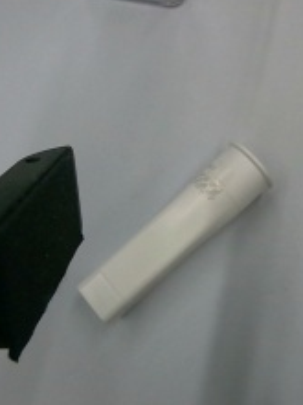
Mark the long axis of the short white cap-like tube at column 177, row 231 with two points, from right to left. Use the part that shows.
column 257, row 158 and column 92, row 309
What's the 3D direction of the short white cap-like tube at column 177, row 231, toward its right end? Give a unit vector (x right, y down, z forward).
(0.74, -0.67, -0.06)
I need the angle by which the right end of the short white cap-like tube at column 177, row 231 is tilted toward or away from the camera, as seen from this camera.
4° toward.
